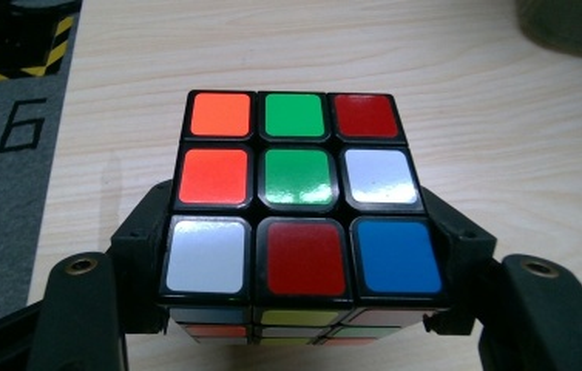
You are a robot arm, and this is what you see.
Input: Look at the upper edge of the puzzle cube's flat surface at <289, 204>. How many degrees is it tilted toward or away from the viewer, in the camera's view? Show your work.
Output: Normal (right, down, forward): x=0.08, y=-0.48, z=-0.88
Result: away by 25°
